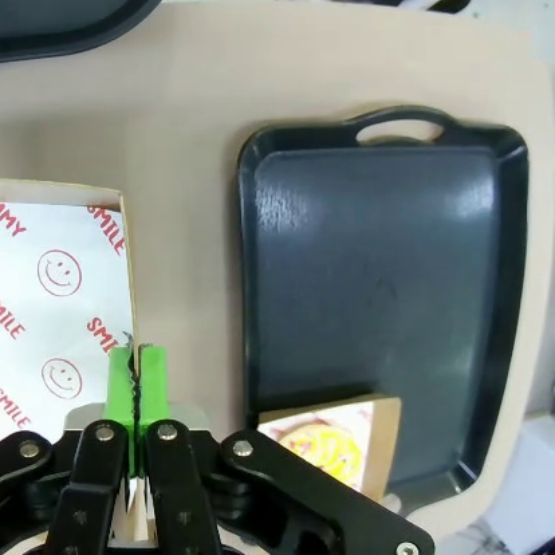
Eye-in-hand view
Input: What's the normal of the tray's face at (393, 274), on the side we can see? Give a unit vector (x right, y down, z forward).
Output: x=0.30, y=0.25, z=-0.92
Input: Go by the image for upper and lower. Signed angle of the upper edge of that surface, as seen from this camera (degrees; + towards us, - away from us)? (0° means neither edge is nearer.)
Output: 17
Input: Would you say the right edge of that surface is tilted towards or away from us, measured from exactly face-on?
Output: Away from us.
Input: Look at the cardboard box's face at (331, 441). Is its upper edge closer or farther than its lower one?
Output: Closer.
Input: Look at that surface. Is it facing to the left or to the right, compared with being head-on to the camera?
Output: To the right.
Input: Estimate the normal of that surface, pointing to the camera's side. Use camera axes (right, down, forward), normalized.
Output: x=0.35, y=0.10, z=-0.93
